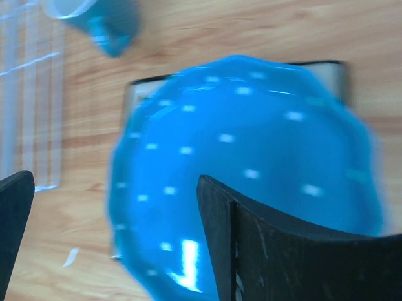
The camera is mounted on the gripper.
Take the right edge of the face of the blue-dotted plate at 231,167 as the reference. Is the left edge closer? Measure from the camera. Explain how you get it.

Normal (right, down, forward): [-0.43, -0.21, -0.88]
Result: no

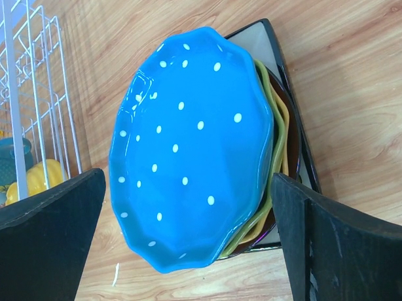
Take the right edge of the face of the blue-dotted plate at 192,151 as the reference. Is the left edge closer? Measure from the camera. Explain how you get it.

Normal (right, down, forward): [-0.72, -0.14, -0.68]
Result: no

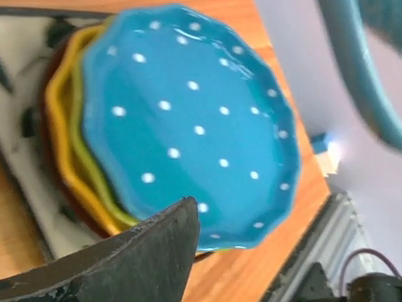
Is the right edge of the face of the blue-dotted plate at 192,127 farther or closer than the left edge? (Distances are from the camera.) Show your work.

Normal (right, down, forward): [0.58, -0.30, -0.76]
Result: farther

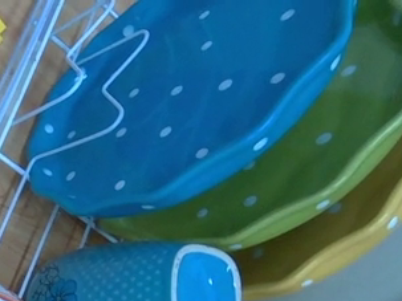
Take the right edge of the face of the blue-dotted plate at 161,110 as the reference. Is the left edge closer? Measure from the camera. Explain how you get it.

Normal (right, down, forward): [-0.42, -0.68, -0.60]
Result: no

